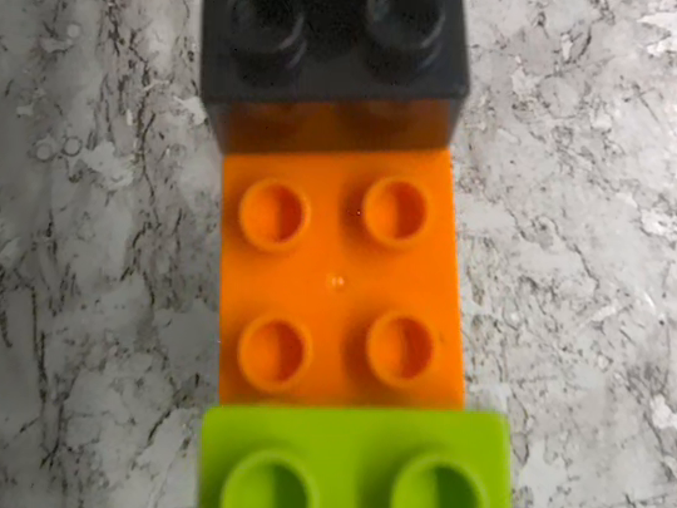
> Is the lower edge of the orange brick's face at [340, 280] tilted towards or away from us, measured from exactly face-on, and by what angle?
6 degrees towards us
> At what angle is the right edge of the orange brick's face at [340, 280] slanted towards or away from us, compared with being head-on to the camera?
1 degree away from us
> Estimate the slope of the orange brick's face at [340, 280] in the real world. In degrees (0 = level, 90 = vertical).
3 degrees
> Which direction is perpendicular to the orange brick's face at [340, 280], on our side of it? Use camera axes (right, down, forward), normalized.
(0.02, -0.14, -0.99)
